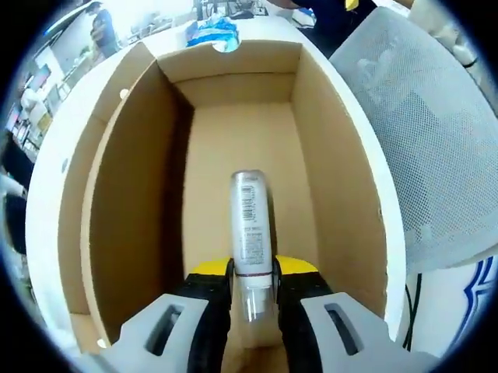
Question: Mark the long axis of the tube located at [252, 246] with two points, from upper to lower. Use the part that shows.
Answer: [246, 170] and [259, 321]

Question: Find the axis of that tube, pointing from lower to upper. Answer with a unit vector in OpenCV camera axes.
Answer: [-0.07, -0.96, 0.28]

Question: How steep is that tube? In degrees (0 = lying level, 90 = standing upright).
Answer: 3 degrees

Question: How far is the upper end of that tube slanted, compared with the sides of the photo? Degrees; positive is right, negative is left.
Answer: -5

